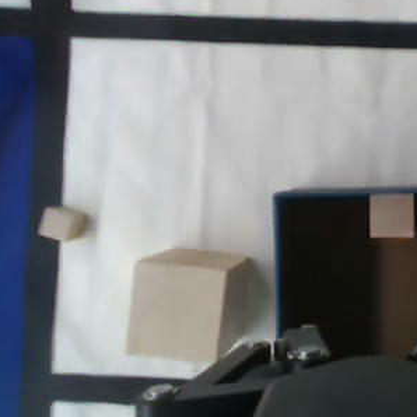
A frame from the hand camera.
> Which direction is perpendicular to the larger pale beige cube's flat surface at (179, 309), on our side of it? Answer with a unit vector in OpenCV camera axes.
(-0.31, 0.04, -0.95)
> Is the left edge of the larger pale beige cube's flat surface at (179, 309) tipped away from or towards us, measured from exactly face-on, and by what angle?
20 degrees away from us
